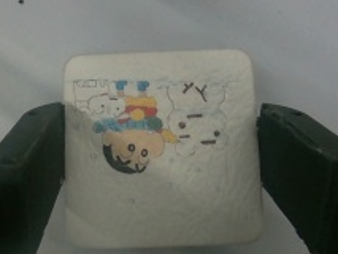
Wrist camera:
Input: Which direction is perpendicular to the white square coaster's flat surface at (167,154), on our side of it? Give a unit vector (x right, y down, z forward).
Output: [0.08, -0.01, -1.00]
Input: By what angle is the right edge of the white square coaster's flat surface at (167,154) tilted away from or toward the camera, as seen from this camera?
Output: away by 4 deg
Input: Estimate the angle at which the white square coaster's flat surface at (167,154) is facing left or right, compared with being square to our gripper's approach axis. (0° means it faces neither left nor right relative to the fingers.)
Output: left by 3 deg
